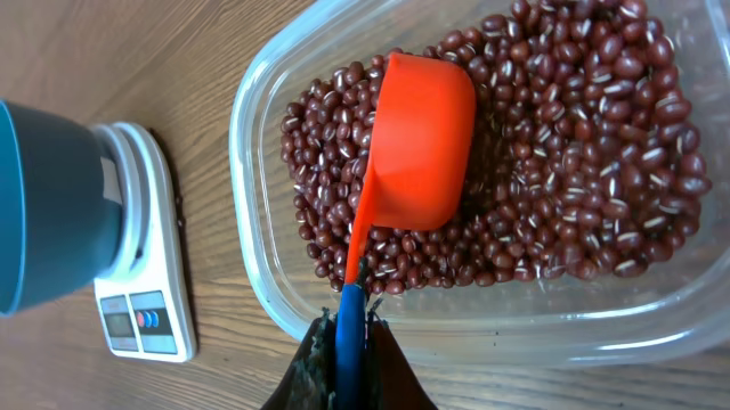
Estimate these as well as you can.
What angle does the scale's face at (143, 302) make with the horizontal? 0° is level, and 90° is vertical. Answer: 6°
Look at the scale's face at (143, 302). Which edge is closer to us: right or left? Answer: Right
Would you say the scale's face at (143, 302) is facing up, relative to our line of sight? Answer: No
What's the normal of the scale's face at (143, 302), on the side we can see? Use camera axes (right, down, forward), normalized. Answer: (-0.56, 0.13, -0.82)
